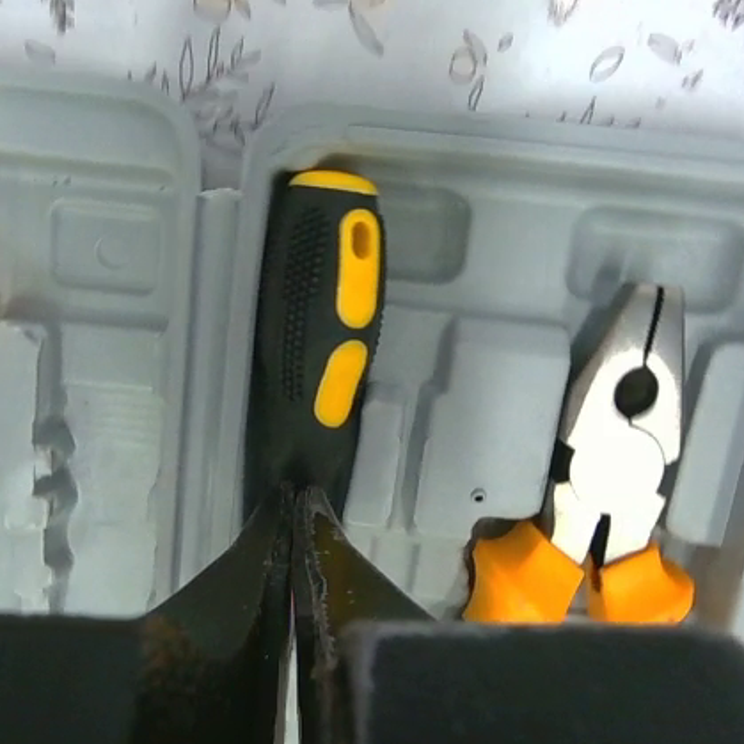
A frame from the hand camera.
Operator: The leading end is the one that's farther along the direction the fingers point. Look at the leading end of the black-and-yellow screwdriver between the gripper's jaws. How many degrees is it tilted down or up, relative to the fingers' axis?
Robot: 59° up
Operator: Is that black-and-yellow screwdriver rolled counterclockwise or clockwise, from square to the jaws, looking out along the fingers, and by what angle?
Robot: 9° clockwise
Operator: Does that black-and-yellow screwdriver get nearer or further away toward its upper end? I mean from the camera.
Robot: Nearer
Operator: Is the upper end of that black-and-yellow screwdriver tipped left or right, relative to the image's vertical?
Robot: Right
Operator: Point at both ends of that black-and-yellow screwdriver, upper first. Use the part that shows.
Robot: (338, 171) and (287, 516)
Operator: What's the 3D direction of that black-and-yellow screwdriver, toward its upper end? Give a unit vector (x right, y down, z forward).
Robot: (0.17, -0.95, -0.26)
